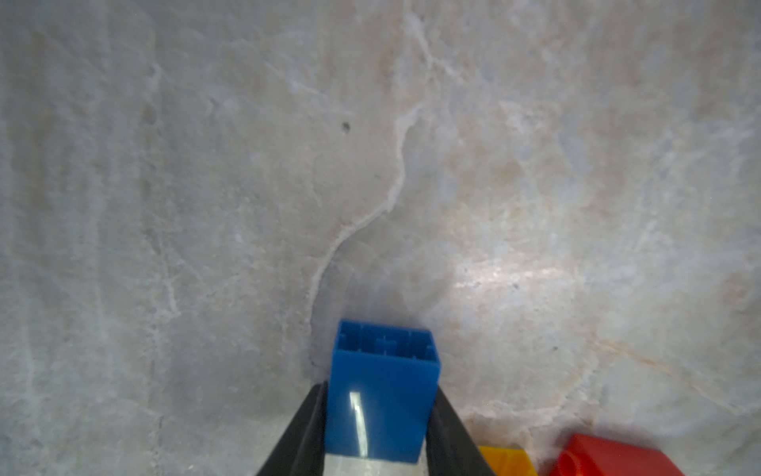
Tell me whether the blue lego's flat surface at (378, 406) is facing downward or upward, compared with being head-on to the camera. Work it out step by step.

Normal (right, down, forward): x=-0.02, y=0.22, z=-0.98
Result: Down.

